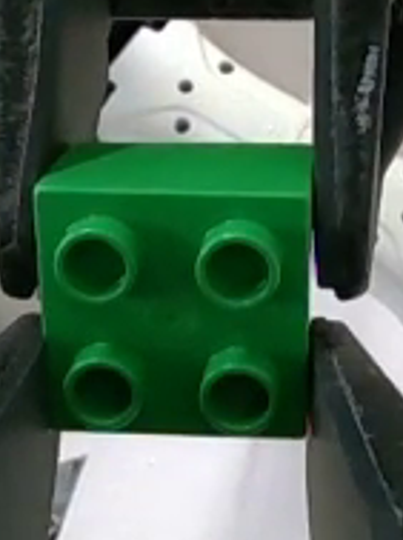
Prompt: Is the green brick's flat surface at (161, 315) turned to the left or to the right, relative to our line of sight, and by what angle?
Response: 7 deg to the left.

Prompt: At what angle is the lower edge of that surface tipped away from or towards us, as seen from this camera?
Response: 20 deg away from us.

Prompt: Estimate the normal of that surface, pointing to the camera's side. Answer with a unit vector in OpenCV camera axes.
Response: x=-0.09, y=0.30, z=-0.95

